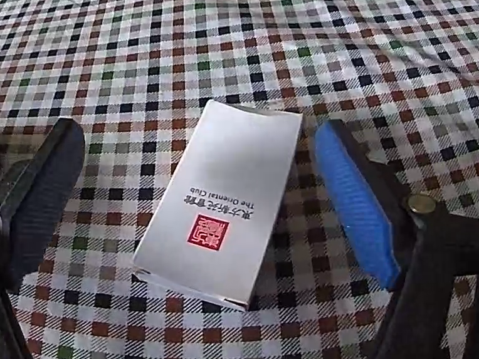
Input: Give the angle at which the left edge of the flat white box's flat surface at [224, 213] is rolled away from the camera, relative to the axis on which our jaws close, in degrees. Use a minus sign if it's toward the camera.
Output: 9
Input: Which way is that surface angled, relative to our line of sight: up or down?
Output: up
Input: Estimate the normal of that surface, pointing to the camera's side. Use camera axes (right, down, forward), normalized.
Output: [-0.06, -0.45, -0.89]
